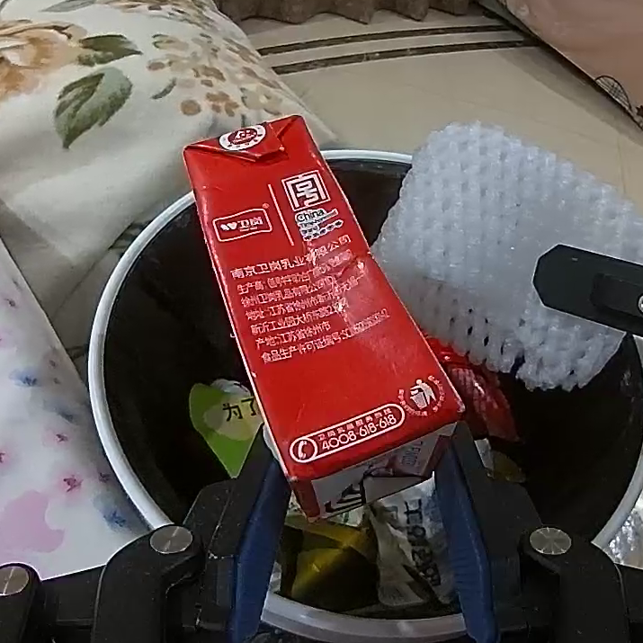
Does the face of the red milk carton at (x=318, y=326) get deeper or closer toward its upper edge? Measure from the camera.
deeper

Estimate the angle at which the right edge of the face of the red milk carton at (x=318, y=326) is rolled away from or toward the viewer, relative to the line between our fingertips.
toward the viewer by 2°

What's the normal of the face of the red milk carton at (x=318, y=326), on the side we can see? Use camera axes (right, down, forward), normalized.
x=-0.07, y=-0.50, z=-0.86

